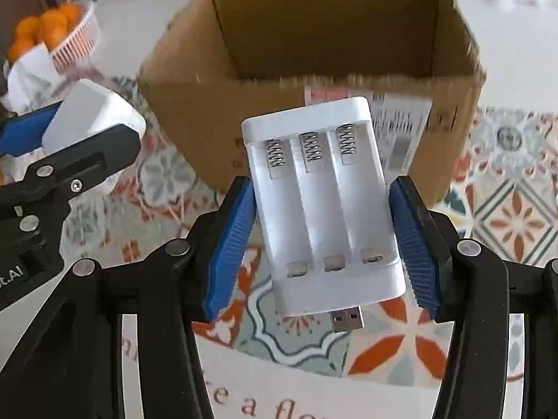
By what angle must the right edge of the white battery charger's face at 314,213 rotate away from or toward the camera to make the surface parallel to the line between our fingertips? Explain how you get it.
Normal (right, down, forward): (-0.14, -0.03, -0.99)
Line between the fingertips: (0.99, 0.02, -0.12)
Result: Turn it 1° away from the camera

